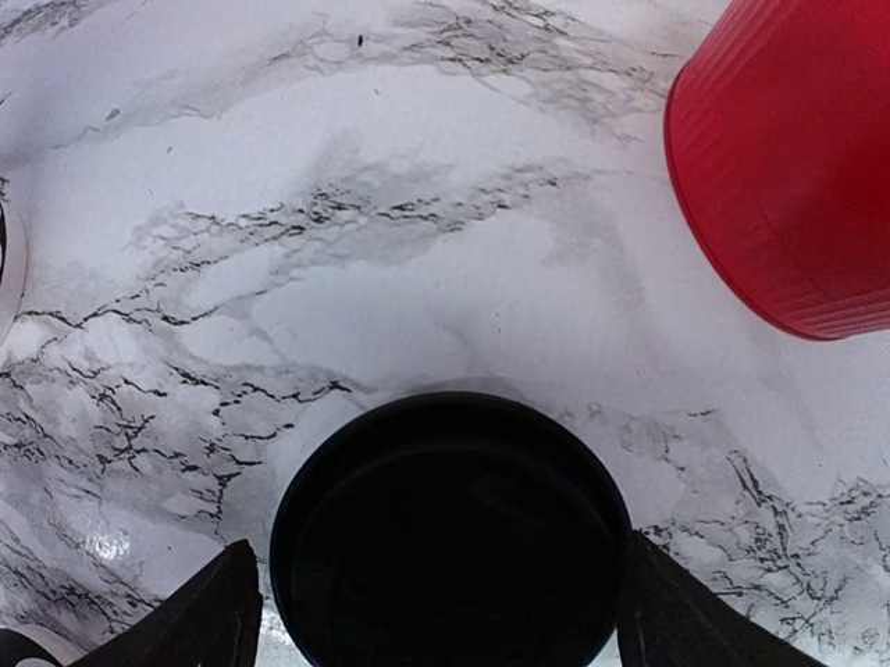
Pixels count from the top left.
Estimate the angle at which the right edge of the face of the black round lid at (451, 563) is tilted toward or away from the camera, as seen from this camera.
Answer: away from the camera by 1°
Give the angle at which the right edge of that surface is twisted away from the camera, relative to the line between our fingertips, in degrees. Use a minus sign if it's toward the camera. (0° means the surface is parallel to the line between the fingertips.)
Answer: -1
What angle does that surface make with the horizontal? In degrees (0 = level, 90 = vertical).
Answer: 2°
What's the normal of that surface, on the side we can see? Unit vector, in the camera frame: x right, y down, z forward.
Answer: x=0.00, y=-0.07, z=-1.00
